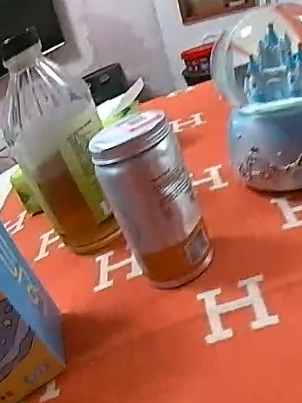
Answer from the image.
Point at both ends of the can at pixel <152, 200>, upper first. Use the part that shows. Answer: <119, 121> and <189, 280>
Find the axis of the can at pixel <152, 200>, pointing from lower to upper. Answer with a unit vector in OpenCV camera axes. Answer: x=-0.40, y=-0.83, z=-0.39
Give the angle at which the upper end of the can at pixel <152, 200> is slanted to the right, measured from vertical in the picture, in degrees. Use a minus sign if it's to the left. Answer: -24
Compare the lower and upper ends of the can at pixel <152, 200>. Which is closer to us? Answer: The upper end.
